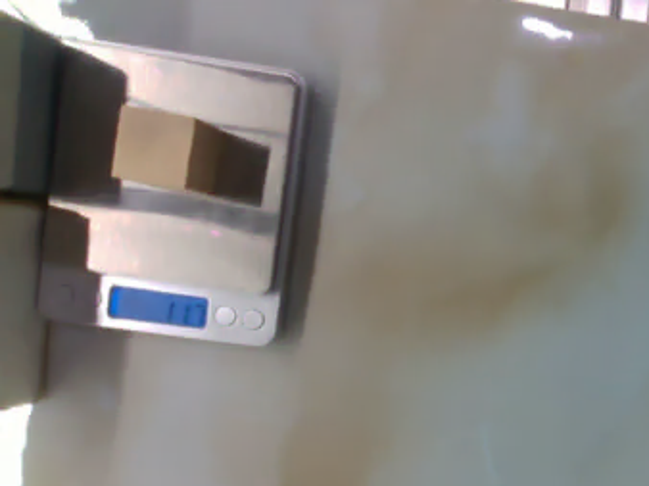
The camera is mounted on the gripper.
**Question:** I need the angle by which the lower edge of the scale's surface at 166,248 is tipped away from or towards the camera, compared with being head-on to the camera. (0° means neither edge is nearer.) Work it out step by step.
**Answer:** Normal (right, down, forward): [-0.25, -0.04, -0.97]
Result: Towards by 2°

